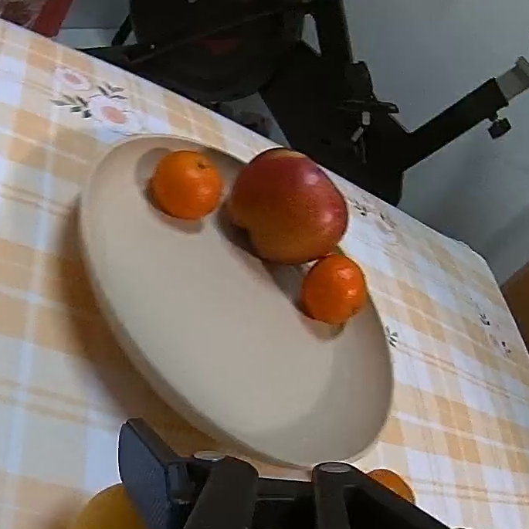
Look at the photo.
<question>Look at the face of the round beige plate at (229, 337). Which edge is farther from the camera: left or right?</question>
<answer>right</answer>
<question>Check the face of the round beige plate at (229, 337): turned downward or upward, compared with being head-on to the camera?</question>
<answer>up</answer>
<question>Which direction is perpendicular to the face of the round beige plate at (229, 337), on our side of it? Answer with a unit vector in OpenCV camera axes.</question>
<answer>(0.63, -0.58, -0.51)</answer>
